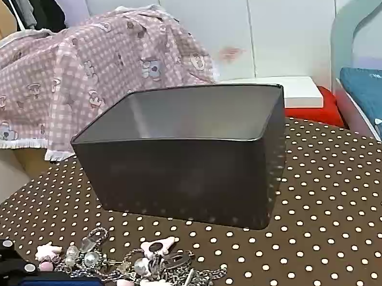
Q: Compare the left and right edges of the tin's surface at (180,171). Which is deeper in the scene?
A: the left edge
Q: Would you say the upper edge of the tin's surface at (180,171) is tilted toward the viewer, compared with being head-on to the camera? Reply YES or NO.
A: YES
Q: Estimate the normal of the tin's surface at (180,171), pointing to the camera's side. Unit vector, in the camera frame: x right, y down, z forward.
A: (-0.37, 0.52, -0.77)
